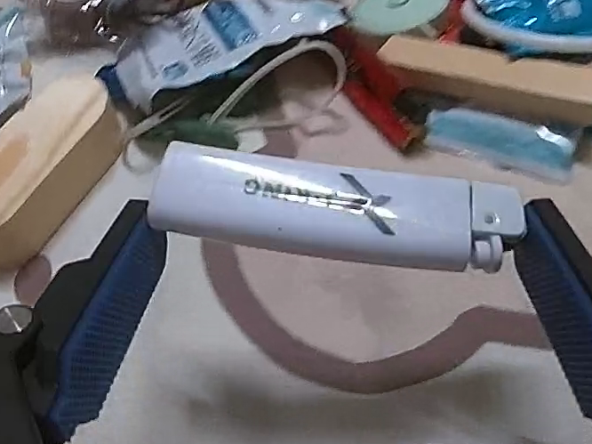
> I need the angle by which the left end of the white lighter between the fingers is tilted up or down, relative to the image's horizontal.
8° up
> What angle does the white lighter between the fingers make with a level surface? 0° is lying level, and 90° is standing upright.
10°
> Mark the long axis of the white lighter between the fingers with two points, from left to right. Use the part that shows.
[152, 181] and [523, 234]
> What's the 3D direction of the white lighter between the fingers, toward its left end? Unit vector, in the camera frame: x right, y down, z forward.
x=-0.99, y=-0.15, z=0.04
